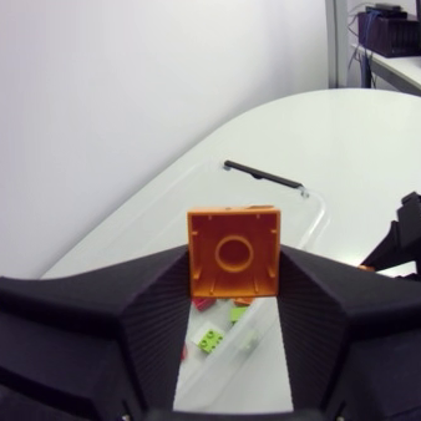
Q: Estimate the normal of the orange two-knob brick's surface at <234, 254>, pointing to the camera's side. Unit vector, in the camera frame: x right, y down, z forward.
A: x=-0.08, y=0.08, z=-0.99
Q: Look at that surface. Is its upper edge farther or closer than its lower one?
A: Closer.
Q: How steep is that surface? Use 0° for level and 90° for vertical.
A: 49°.
